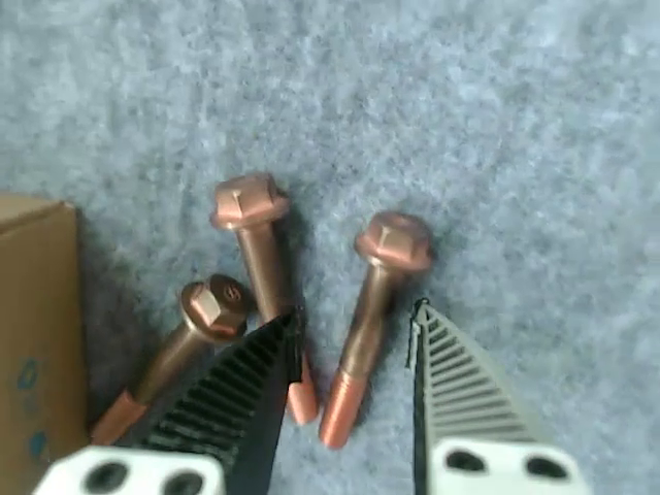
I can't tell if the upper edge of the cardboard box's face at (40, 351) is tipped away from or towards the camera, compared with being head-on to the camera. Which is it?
Towards the camera.
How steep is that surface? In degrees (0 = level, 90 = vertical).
89°.
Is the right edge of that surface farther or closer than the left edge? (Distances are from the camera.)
Farther.
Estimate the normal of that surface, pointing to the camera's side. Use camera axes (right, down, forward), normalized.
[0.99, 0.12, -0.04]
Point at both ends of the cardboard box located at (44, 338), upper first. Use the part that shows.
(40, 196) and (49, 490)
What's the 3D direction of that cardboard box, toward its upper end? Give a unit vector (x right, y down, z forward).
[0.11, -0.97, -0.22]
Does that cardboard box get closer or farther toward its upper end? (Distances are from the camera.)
Closer.
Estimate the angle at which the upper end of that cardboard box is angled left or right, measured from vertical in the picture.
2° left.
